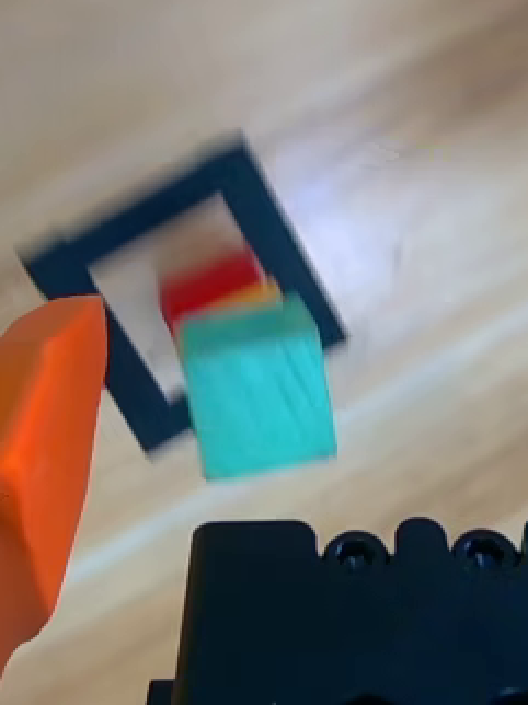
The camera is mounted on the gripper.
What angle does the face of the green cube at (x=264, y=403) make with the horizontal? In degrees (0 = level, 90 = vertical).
1°.
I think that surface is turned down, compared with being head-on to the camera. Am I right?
Yes.
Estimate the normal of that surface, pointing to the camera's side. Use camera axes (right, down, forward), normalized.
[0.11, 0.34, -0.94]
